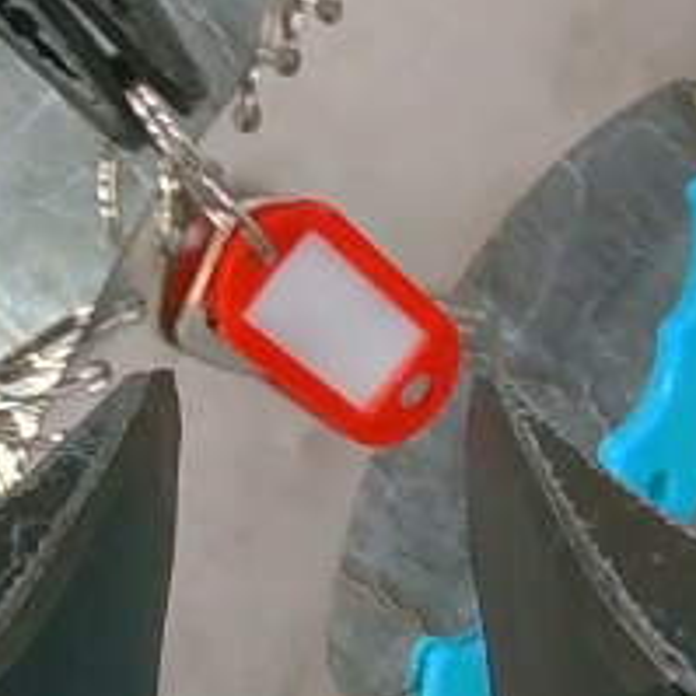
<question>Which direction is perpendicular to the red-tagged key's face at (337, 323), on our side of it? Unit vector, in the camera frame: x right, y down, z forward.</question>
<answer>[0.50, 0.38, -0.78]</answer>
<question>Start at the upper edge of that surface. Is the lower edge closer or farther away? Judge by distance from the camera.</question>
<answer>farther away</answer>
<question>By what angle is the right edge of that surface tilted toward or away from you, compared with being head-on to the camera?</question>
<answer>away by 32 degrees</answer>
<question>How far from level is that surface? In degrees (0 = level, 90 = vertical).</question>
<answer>51 degrees</answer>
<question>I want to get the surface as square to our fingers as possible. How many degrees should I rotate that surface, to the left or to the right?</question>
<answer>turn it left by 33 degrees</answer>
